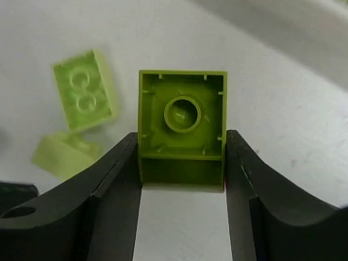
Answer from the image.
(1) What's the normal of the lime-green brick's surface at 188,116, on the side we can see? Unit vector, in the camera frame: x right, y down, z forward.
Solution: [-0.17, 0.03, -0.99]
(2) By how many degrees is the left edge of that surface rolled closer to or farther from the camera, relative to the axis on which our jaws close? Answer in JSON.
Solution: {"direction": "farther", "degrees": 6}
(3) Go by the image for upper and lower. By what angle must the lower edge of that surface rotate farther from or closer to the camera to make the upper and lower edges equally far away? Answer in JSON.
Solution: {"turn": "none", "degrees": 0}
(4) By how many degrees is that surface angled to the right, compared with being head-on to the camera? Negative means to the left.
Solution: -7
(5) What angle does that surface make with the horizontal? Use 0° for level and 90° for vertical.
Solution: 6 deg
